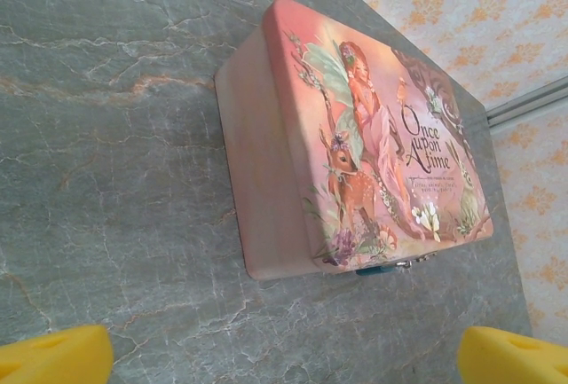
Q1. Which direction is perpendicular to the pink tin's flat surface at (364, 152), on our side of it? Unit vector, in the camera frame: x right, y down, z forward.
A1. [0.63, -0.28, -0.73]

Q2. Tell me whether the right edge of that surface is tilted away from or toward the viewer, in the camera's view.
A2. away from the viewer

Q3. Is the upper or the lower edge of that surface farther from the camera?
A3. the upper edge

